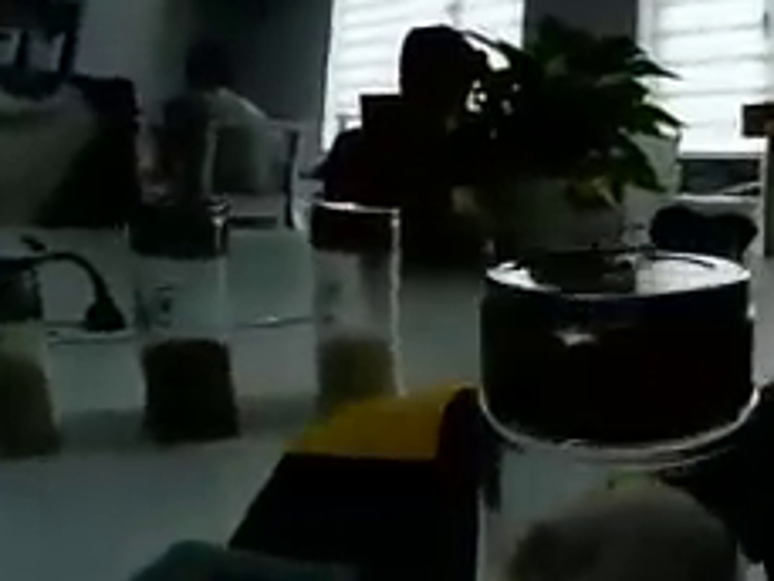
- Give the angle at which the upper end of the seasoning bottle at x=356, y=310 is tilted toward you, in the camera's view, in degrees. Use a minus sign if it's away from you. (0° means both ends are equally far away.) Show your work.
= Ends: upper x=358, y=204; lower x=359, y=415
Axis, lower to upper (right, down, forward): x=0.02, y=-0.98, z=-0.22
Result: 14
